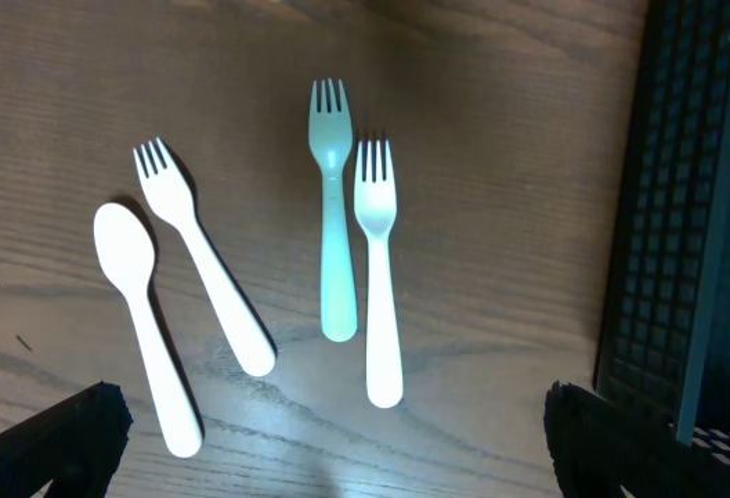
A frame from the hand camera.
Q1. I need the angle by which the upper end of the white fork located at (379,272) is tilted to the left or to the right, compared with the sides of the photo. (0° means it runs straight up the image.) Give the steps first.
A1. Ends: upper (372,140); lower (385,407)
Result: Left by 3 deg

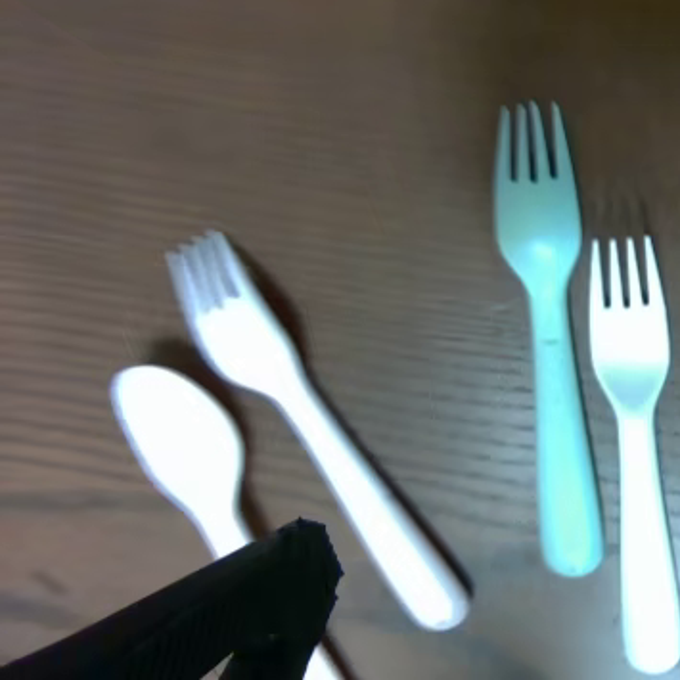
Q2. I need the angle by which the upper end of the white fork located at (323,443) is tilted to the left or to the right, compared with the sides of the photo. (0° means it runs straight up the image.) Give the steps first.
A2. Ends: upper (179,245); lower (457,624)
Result: Left by 36 deg

